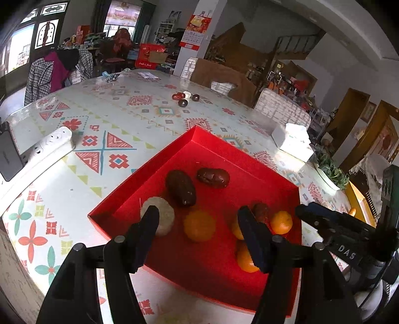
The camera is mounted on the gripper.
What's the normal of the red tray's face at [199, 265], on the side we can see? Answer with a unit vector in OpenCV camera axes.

(0.31, -0.71, -0.63)

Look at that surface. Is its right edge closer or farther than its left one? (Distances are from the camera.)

Farther

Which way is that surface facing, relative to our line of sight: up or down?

Up

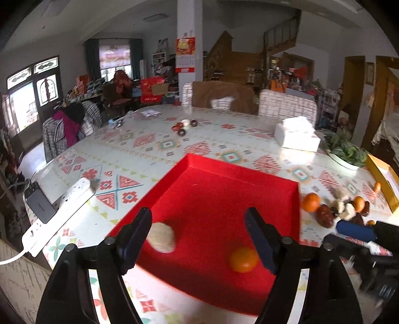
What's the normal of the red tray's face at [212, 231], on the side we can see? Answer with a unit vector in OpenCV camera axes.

(0.00, -0.82, -0.57)

